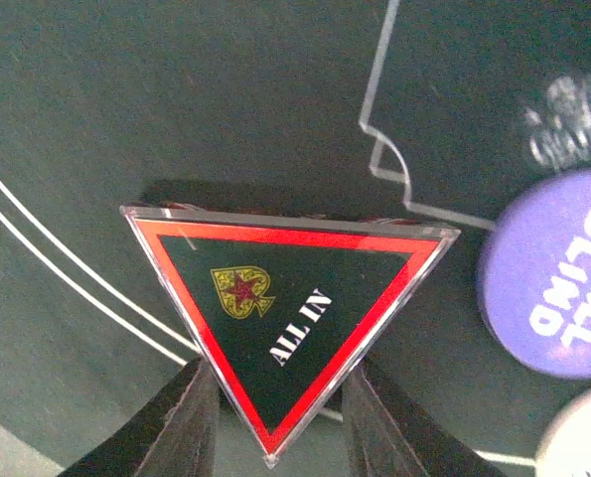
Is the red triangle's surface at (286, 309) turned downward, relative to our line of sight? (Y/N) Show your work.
Normal (right, down, forward): x=-0.03, y=0.25, z=-0.97
Result: Y
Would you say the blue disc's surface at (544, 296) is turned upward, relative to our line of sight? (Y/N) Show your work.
Normal (right, down, forward): x=0.02, y=0.22, z=-0.98
Result: N
